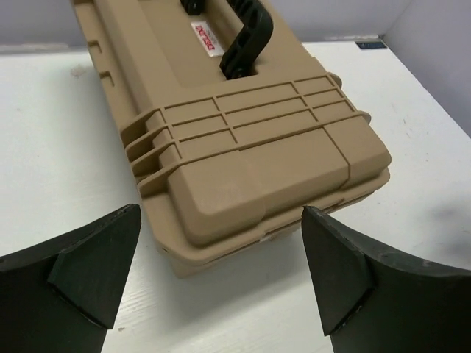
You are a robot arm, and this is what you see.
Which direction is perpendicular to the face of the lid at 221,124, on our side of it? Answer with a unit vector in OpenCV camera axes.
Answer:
(0.21, -0.48, -0.85)
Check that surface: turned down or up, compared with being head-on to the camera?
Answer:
Up.
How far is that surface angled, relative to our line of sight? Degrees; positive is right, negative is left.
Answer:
13
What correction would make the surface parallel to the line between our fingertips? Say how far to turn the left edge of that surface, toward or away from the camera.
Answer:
Turn it away from the camera by 12 degrees.
